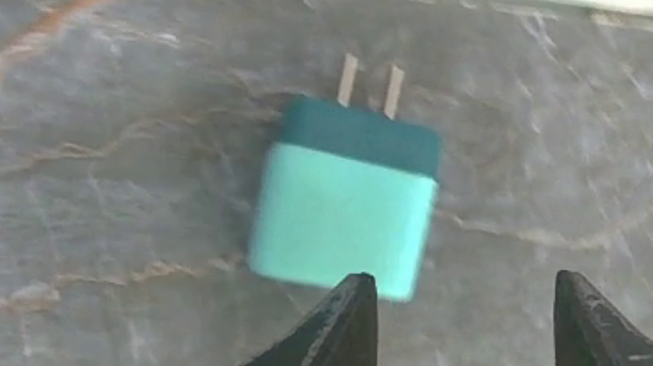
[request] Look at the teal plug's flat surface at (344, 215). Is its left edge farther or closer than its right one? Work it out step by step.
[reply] Normal (right, down, forward): [0.16, -0.03, -0.99]
Result: Closer
